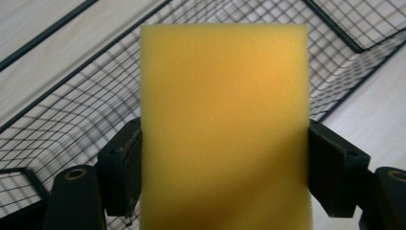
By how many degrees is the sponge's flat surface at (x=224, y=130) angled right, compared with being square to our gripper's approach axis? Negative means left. 1
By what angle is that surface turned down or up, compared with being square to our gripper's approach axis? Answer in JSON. {"direction": "up", "degrees": 17}
